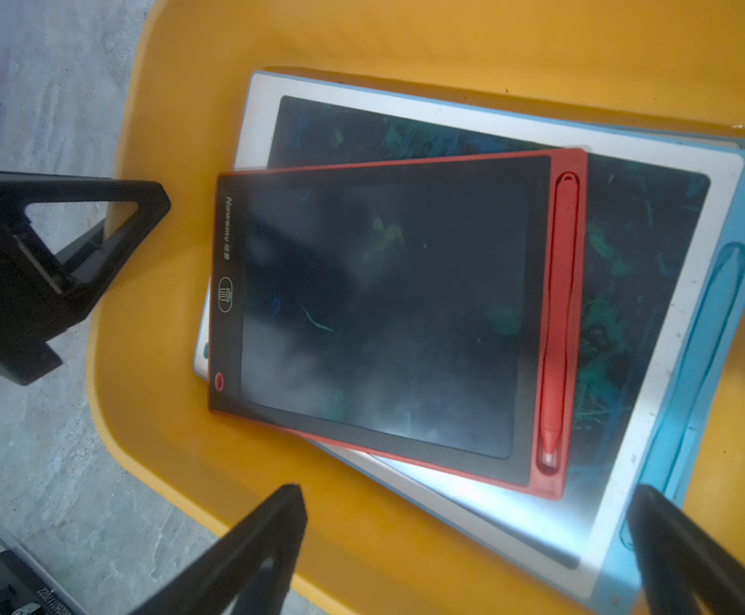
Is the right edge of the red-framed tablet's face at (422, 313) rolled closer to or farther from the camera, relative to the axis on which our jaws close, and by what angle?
Closer by 17°.

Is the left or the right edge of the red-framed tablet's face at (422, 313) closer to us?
Right.

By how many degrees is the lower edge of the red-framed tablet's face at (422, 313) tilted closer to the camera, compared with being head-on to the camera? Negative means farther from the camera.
-5

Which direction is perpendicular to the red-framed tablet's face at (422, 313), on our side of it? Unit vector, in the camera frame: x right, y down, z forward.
(-0.55, 0.07, -0.83)

